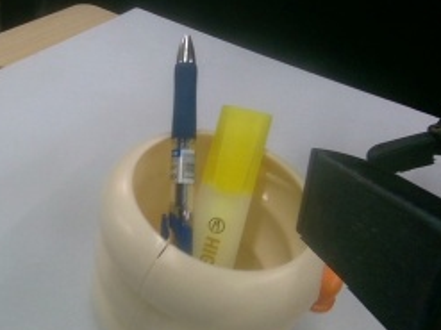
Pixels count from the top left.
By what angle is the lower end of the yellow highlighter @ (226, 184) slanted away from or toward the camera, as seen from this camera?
7° away

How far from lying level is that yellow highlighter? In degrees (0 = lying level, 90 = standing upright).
53°

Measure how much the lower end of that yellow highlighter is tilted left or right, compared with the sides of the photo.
13° left

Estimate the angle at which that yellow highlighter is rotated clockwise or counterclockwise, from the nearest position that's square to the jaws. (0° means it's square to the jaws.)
12° clockwise

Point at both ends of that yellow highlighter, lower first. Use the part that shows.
(208, 262) and (245, 107)

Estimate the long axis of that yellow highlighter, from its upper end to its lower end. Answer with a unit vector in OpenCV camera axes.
x=-0.22, y=0.97, z=0.07

